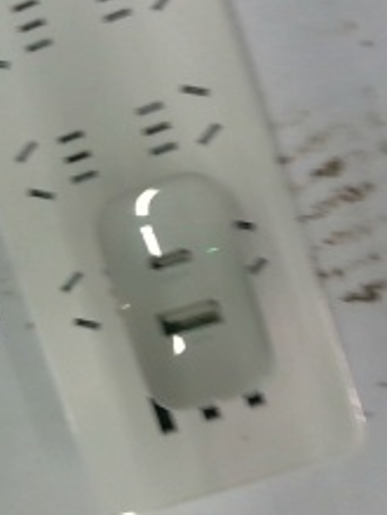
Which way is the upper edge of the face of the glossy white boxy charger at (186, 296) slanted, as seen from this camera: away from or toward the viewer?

Toward

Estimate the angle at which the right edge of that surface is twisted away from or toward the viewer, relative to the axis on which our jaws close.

4 deg toward

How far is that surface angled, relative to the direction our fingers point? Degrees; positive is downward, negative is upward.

-16

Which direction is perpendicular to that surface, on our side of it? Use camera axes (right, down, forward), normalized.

x=0.02, y=0.08, z=-1.00

